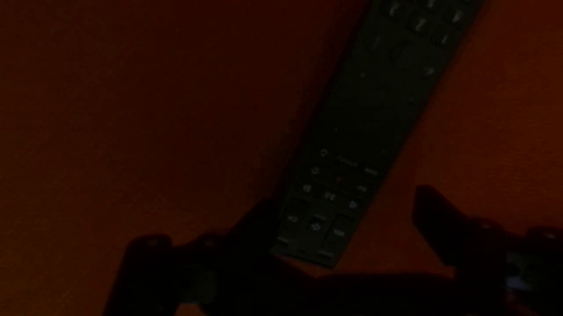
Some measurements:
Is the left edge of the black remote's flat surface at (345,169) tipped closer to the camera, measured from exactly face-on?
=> yes
